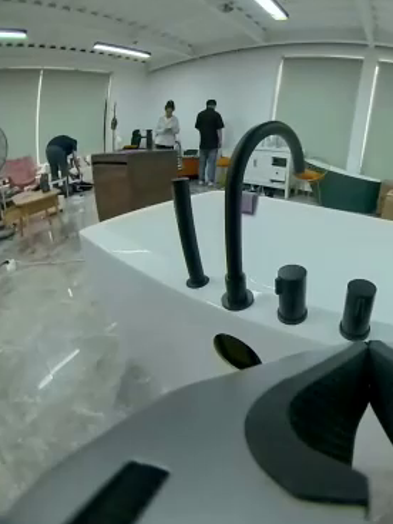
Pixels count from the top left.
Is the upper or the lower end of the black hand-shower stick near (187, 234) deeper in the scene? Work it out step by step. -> Ends: upper (180, 178); lower (199, 287)
Axis, lower to upper (right, down, forward): x=-0.19, y=-0.86, z=-0.48
Result: The lower end
